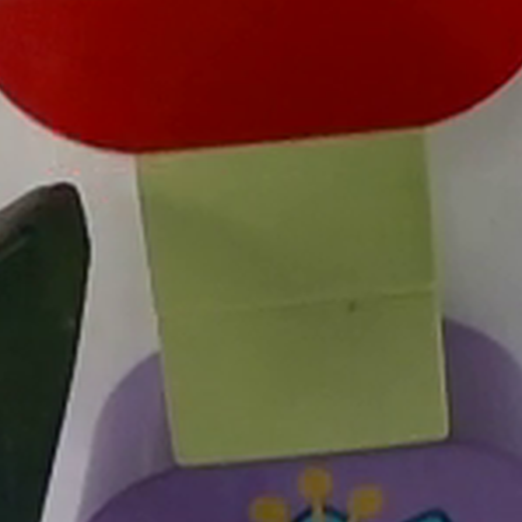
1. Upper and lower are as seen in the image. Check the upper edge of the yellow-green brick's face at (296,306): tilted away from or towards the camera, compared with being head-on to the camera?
Towards the camera.
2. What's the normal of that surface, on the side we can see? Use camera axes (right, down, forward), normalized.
[0.00, 0.39, -0.92]
